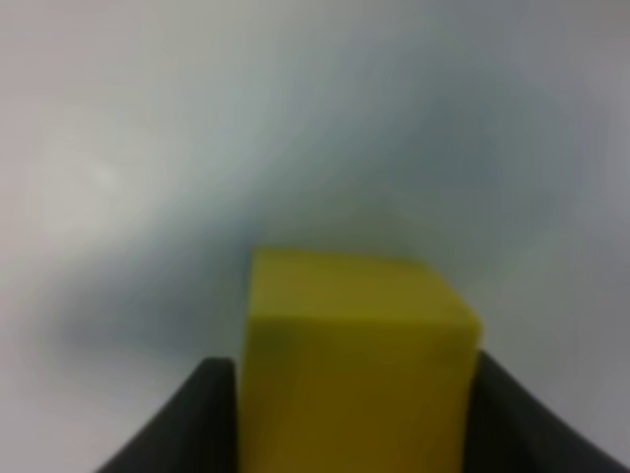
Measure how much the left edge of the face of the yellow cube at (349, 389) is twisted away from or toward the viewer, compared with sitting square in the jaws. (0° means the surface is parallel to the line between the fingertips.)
toward by 2 deg

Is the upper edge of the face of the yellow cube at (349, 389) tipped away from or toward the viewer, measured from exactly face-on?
toward

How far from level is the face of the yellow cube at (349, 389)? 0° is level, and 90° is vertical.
5 deg

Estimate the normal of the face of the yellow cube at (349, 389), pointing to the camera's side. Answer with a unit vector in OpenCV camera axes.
(0.06, 0.24, -0.97)

